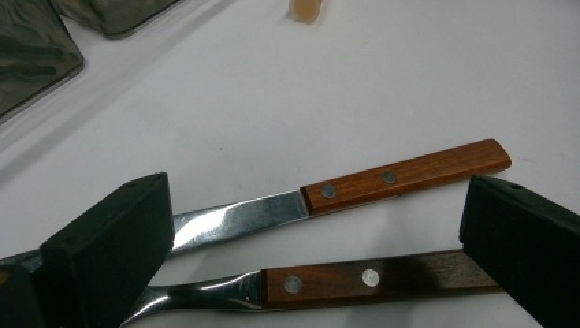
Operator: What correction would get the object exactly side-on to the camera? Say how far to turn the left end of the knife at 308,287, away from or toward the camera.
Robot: turn it away from the camera by 5 degrees
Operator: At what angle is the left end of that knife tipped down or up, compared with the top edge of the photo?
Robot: down by 5 degrees
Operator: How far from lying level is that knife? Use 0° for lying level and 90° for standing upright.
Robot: 5 degrees
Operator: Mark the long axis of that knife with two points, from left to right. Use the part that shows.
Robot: 126,304 and 494,269
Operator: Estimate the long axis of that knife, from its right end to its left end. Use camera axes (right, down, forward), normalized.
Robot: [-1.00, 0.08, -0.04]
